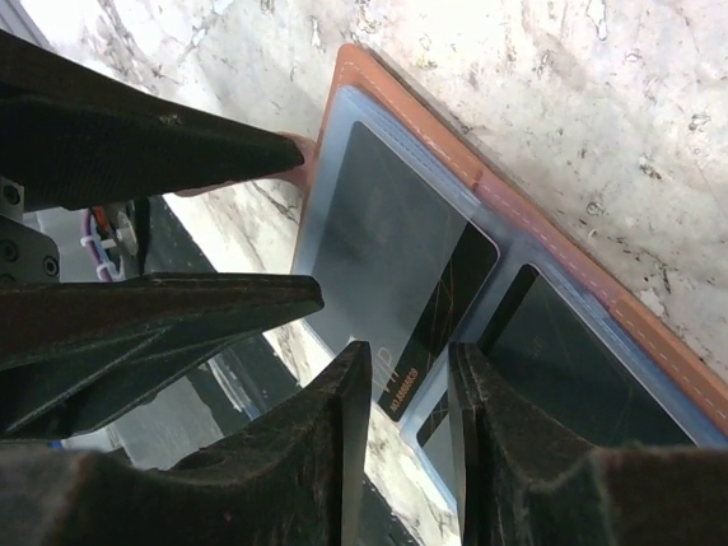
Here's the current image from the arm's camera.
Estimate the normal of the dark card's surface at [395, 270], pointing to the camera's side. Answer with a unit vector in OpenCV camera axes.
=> x=-0.78, y=0.26, z=-0.56
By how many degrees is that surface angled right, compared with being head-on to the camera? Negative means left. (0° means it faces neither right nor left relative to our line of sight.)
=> -51
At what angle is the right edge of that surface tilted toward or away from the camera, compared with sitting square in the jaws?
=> Toward the camera by 46°.
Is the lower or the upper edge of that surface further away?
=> The lower edge.
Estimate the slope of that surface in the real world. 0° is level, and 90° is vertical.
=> 1°.
